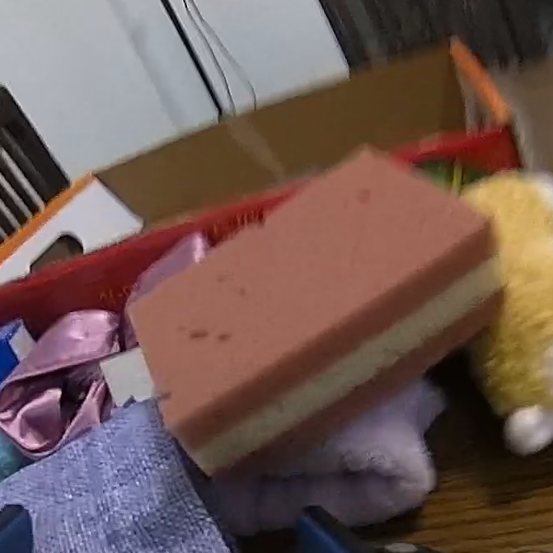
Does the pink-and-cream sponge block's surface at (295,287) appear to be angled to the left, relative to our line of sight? yes
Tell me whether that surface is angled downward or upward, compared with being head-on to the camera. up
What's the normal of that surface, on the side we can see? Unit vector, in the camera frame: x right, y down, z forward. x=-0.44, y=-0.72, z=-0.53
